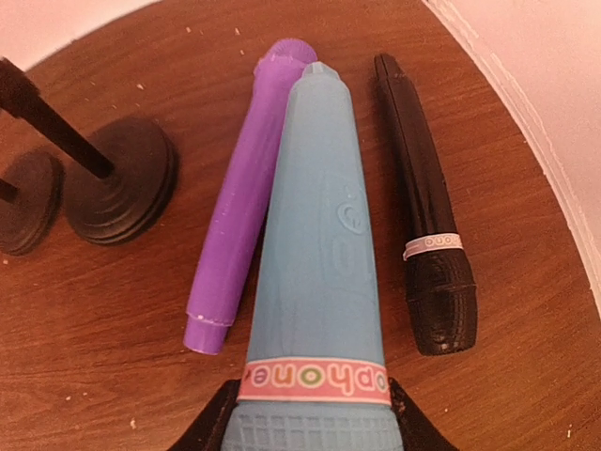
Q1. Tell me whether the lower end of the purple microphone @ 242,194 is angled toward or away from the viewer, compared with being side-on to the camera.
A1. toward

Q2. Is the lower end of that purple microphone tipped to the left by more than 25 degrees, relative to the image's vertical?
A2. nope

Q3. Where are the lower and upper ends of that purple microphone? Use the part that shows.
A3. 204,354 and 291,37

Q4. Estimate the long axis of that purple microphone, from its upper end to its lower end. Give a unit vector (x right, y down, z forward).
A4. x=-0.22, y=0.96, z=-0.19

